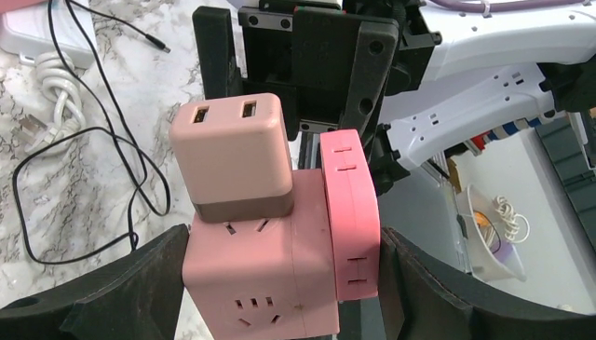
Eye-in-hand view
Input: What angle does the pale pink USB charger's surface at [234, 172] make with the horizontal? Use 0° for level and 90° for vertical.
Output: 79 degrees
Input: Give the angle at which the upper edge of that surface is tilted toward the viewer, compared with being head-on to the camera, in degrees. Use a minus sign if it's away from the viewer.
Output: 41
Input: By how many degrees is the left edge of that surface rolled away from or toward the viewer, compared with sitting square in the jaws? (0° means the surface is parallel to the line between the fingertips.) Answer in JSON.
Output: {"direction": "toward", "degrees": 3}
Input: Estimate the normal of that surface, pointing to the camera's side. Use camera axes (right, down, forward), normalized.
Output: [0.05, 0.65, -0.76]
